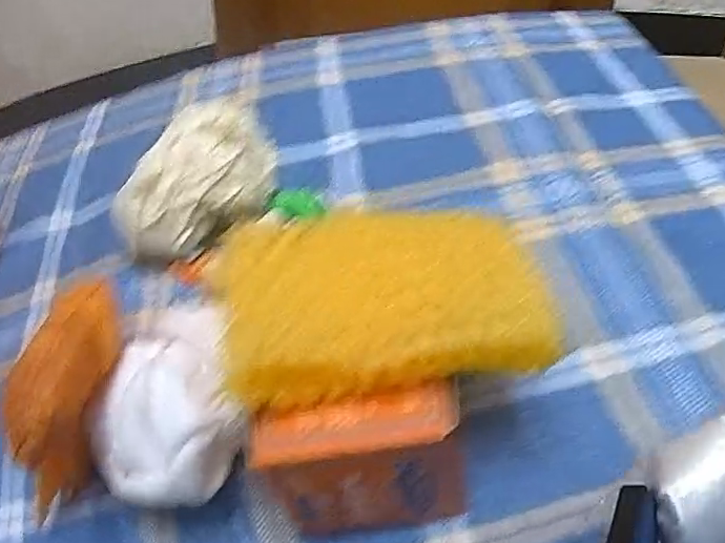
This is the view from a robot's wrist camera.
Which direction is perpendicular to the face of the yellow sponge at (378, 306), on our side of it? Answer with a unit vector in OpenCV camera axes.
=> (-0.04, -0.75, -0.66)
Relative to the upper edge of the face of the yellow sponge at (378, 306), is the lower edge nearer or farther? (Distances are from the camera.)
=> nearer
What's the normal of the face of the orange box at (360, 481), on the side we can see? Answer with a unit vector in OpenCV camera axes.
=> (0.02, 0.68, -0.73)
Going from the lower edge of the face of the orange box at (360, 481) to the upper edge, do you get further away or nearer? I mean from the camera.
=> nearer
